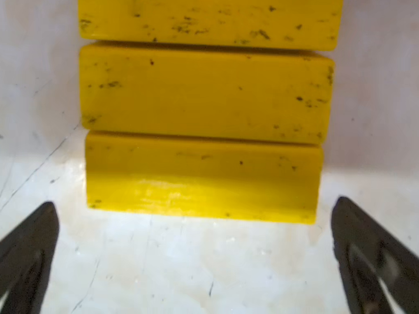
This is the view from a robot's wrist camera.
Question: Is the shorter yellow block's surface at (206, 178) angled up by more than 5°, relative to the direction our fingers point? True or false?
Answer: true

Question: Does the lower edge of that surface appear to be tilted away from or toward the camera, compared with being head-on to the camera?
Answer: away

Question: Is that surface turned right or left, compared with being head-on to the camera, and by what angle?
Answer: right by 2°

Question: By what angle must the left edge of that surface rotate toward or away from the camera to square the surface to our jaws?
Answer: turn it toward the camera by 2°

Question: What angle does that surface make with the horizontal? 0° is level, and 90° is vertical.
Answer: 2°

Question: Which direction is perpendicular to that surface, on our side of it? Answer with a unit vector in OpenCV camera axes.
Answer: [0.03, 0.42, -0.91]

